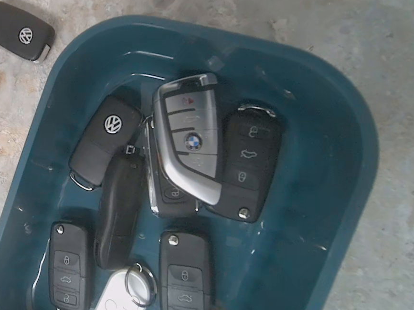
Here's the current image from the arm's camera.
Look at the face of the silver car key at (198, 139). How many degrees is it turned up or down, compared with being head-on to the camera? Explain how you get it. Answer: Normal (right, down, forward): x=0.27, y=-0.19, z=-0.95
Result: 14 degrees up
